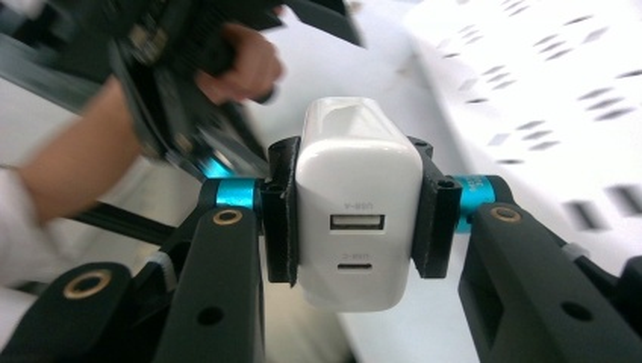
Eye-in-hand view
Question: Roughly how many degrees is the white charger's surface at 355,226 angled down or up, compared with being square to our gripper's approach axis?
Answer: 4 degrees down

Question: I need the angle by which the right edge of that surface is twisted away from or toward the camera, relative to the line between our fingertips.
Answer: 2 degrees toward the camera

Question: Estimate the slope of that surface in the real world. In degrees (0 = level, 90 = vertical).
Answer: 61 degrees

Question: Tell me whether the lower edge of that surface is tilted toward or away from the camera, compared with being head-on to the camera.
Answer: Away from the camera

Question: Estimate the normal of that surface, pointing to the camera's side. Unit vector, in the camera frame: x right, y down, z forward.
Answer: [-0.02, 0.37, -0.93]

